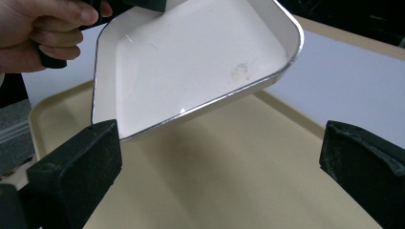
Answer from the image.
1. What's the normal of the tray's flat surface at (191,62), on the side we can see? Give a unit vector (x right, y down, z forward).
[-0.36, -0.49, -0.79]
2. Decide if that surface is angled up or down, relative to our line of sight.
up
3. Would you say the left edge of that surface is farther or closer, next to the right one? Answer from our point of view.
farther
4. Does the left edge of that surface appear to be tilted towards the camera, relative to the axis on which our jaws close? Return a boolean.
false
